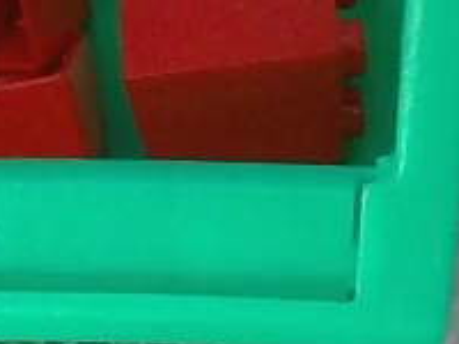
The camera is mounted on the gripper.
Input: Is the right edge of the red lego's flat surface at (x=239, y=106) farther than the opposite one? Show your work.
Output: Normal (right, down, forward): x=0.10, y=0.73, z=-0.67
Result: yes
